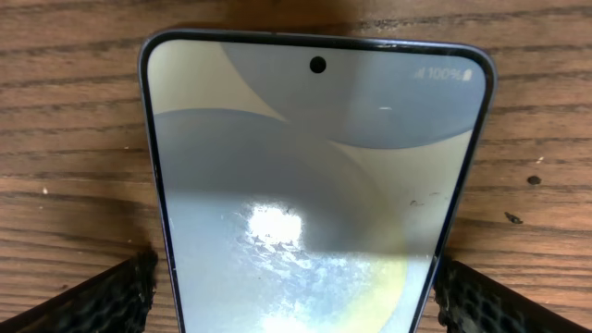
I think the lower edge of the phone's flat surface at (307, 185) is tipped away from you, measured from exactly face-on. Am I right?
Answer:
Yes
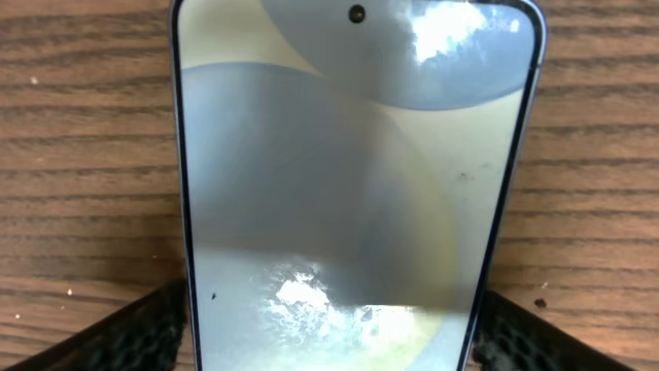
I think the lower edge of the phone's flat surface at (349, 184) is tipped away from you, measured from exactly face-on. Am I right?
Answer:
Yes
